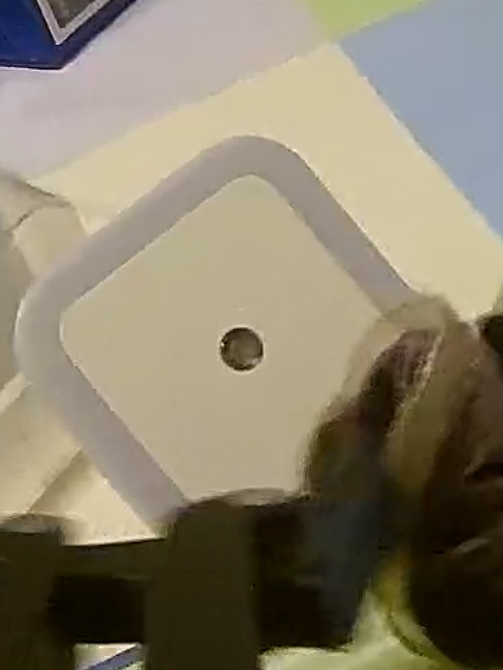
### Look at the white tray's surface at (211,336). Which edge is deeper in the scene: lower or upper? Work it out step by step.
Normal (right, down, forward): x=0.14, y=-0.20, z=-0.97
Result: Upper

